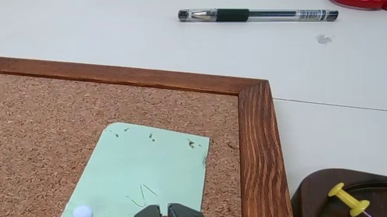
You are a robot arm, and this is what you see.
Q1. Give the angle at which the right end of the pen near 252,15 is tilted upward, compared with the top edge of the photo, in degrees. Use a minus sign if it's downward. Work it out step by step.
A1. Ends: right 338,15; left 178,15
Result: 0

